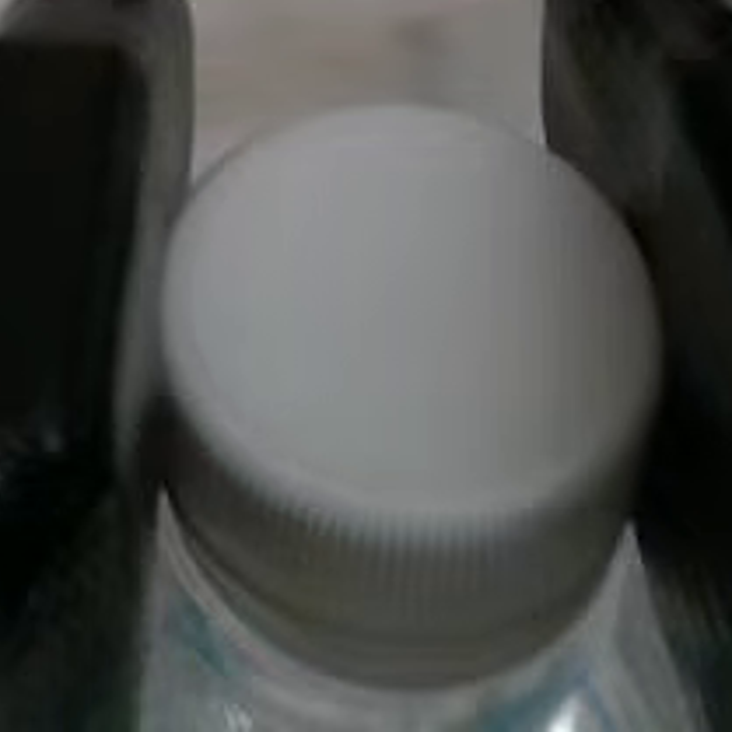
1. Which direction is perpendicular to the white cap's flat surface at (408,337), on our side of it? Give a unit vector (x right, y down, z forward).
[0.04, -0.53, -0.85]
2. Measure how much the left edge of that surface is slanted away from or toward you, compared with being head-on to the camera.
toward by 4°
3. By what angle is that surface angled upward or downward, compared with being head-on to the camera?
up by 33°
